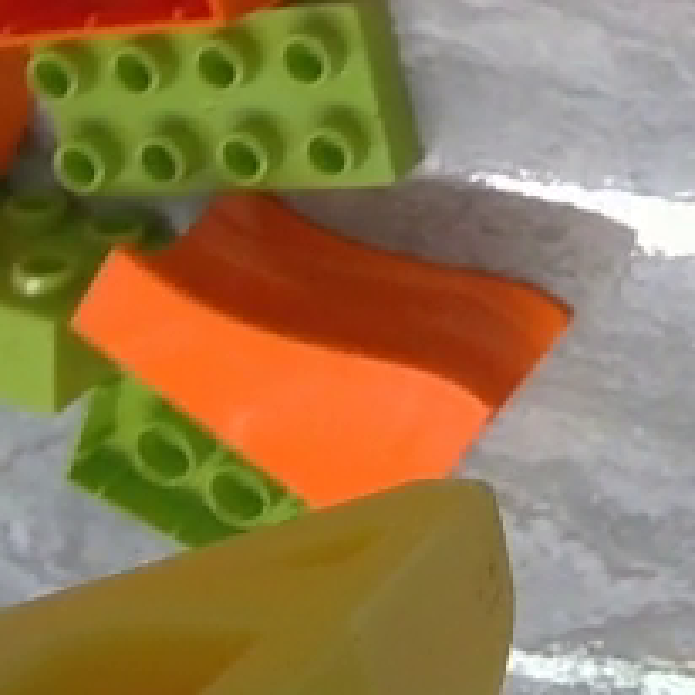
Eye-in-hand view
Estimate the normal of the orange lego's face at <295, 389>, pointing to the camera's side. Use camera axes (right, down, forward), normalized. [-0.50, 0.46, -0.73]
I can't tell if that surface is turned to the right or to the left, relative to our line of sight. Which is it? left
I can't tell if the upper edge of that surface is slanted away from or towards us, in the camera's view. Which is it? towards
